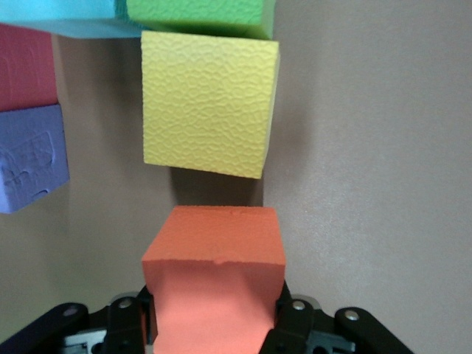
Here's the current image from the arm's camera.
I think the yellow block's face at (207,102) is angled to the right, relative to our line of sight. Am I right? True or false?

False.

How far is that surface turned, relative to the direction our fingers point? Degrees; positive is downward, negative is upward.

14

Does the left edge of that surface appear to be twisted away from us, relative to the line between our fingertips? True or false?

True.

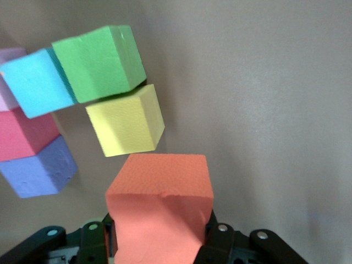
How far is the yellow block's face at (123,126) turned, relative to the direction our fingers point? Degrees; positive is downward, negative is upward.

21

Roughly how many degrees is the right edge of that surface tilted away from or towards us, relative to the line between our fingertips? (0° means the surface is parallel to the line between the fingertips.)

Towards us by 6 degrees.

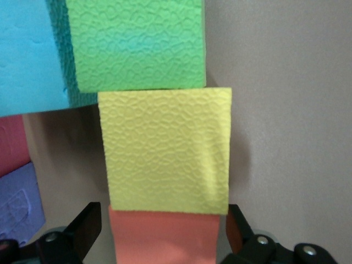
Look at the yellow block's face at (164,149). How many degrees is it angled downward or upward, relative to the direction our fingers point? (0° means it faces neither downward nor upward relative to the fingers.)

Downward by 8 degrees.

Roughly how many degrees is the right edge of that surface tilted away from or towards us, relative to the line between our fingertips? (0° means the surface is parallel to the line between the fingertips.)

Towards us by 6 degrees.

